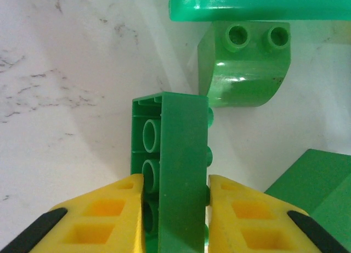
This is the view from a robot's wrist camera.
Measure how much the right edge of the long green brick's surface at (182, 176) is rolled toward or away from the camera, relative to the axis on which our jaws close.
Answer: 19 deg away
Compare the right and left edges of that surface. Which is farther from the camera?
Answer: right
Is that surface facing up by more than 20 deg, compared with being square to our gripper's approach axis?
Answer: yes
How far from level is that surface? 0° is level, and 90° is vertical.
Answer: 11 deg
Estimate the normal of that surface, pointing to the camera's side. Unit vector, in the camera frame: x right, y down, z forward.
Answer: [0.31, 0.01, -0.95]
